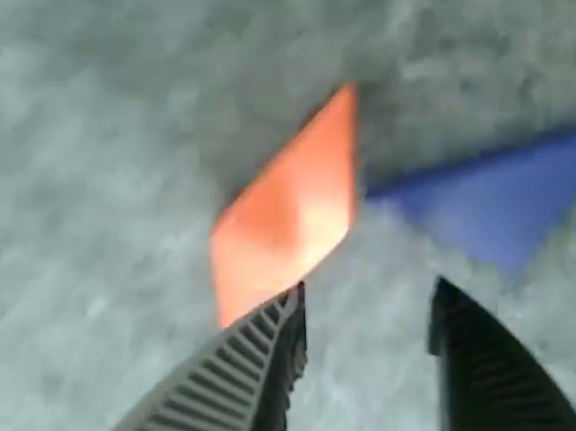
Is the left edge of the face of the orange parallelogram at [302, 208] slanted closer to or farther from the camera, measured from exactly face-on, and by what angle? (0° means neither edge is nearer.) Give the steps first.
Normal (right, down, forward): (-0.03, 0.41, -0.91)
Result: 0 degrees
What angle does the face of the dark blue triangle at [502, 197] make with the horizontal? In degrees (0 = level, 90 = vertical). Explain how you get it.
Normal (right, down, forward): (-0.03, 0.56, -0.83)
Up: (0.00, 0.45, -0.89)
Result: 8 degrees
